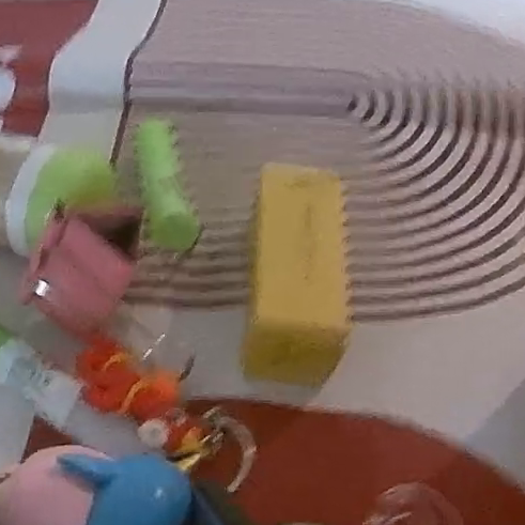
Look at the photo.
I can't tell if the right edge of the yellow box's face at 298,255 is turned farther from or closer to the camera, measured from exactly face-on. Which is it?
Farther from the camera
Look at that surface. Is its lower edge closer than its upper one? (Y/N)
Y
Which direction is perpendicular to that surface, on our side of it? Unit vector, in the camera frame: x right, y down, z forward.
(0.13, -0.62, -0.77)
